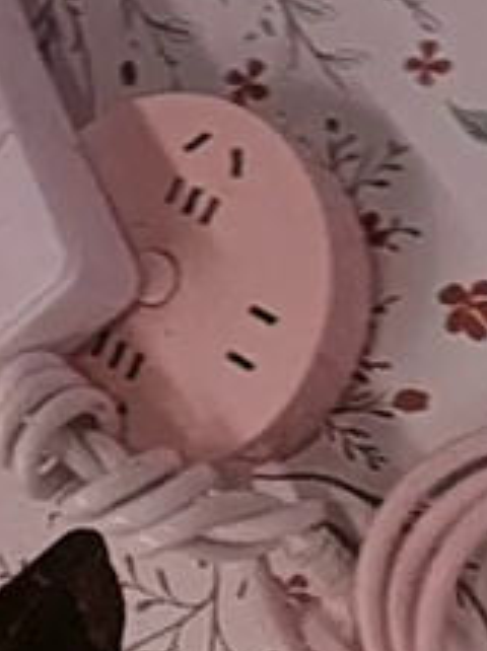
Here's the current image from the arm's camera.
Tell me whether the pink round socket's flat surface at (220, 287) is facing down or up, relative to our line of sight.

Up

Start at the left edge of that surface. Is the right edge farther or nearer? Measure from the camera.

Nearer

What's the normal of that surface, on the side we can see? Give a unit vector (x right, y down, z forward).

(-0.45, -0.10, -0.89)

